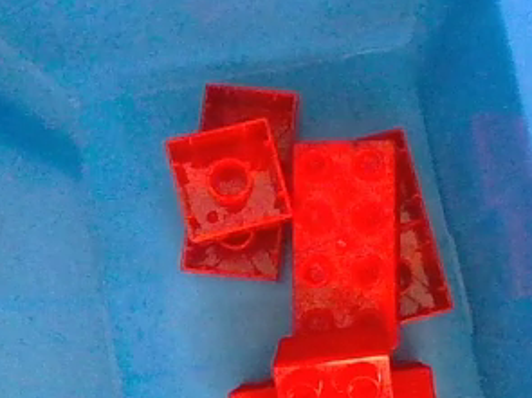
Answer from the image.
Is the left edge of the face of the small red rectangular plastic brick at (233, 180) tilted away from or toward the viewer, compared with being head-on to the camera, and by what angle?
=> 6° away.
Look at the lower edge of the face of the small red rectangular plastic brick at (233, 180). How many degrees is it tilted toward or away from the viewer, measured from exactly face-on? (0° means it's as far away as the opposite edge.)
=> 3° toward.
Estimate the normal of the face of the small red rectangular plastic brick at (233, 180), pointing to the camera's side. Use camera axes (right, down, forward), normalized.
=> (-0.06, -0.03, -1.00)
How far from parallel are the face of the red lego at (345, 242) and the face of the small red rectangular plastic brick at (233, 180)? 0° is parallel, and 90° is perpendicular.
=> 10°.
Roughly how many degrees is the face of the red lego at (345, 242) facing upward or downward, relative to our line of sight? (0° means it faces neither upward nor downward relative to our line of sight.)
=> 6° up.
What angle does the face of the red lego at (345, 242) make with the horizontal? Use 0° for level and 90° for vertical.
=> 4°.
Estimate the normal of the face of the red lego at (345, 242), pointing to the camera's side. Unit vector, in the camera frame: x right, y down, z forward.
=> (-0.18, -0.17, -0.97)
